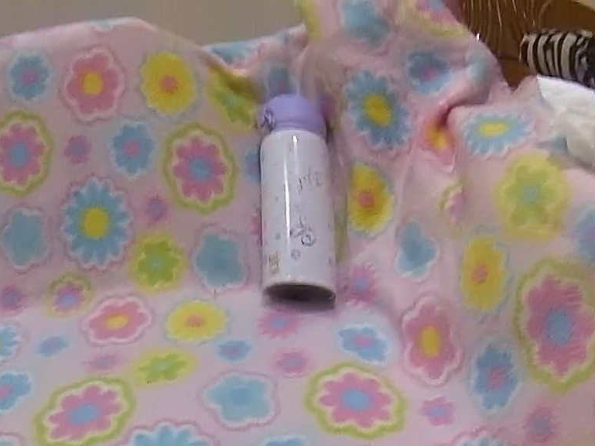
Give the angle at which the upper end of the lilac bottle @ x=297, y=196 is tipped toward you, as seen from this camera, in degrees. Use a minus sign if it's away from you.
-28
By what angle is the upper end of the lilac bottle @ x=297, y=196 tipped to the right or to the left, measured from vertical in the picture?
left by 2 degrees
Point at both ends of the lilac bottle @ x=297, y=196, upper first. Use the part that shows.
x=291, y=94 and x=297, y=300
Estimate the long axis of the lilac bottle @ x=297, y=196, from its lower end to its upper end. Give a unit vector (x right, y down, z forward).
(0.02, -0.91, 0.41)
